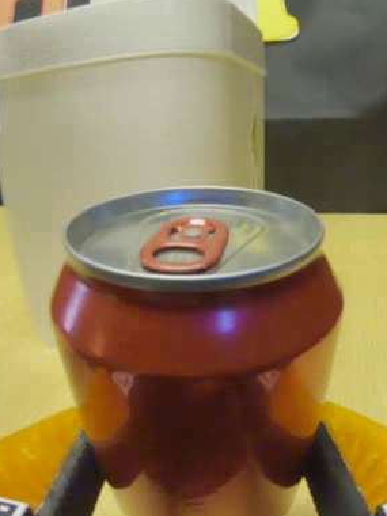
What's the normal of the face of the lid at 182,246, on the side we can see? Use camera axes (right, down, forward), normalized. x=-0.06, y=-0.88, z=-0.47
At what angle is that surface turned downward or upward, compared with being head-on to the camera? up by 64 degrees
